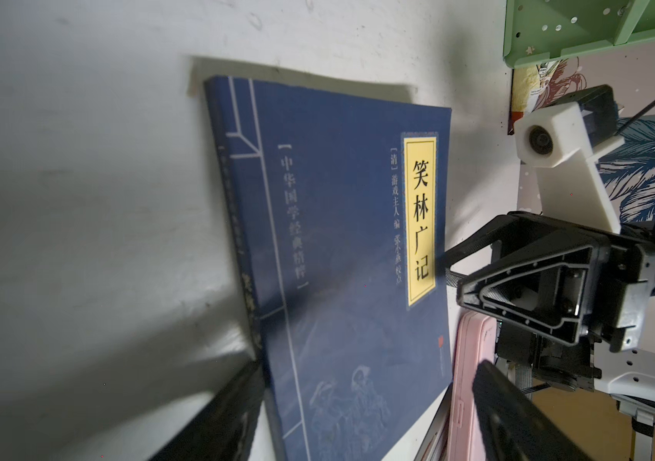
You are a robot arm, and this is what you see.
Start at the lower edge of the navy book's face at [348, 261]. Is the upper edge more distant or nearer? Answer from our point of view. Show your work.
Normal (right, down, forward): x=0.62, y=0.14, z=-0.78
Result: Nearer.
